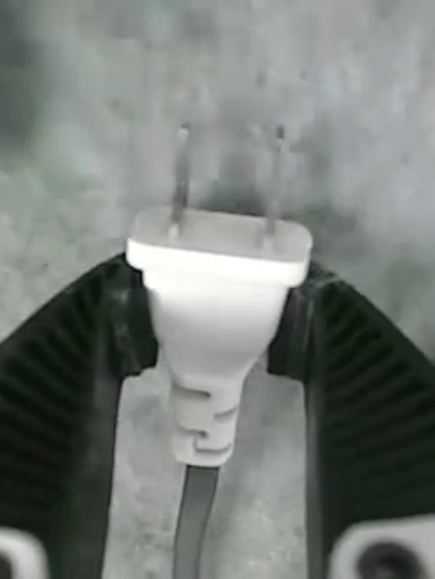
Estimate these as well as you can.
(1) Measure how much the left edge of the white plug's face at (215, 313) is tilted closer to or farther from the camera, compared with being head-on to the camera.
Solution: Farther by 5 degrees.
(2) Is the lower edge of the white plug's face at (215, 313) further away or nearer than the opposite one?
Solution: Further away.
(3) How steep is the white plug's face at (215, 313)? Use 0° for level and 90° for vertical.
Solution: 6 degrees.
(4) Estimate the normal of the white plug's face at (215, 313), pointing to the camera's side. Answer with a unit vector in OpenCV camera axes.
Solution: [-0.08, 0.52, -0.85]
